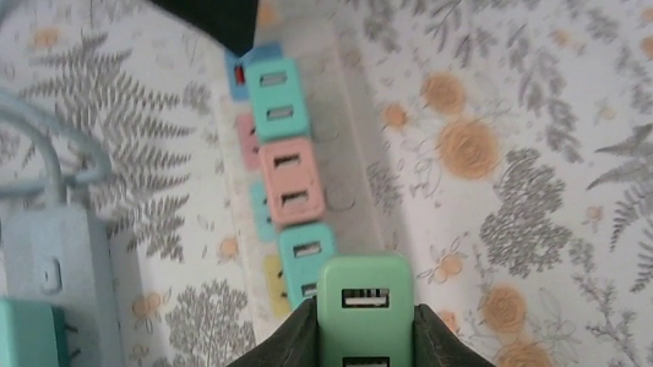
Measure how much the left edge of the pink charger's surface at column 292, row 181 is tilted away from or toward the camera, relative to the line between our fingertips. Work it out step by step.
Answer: Normal (right, down, forward): x=0.00, y=-0.32, z=-0.95
Line between the fingertips: x=0.99, y=0.00, z=-0.10
Result: 5° toward the camera
